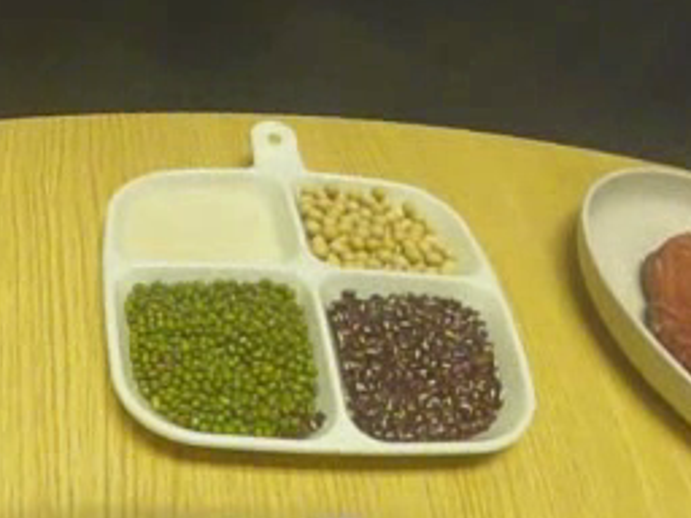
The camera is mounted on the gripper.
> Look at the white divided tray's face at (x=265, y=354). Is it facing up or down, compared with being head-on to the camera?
Up.
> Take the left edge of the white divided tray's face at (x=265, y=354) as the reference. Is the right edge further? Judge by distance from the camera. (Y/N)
Y
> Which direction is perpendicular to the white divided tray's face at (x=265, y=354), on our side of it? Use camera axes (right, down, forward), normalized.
[0.21, -0.71, -0.67]
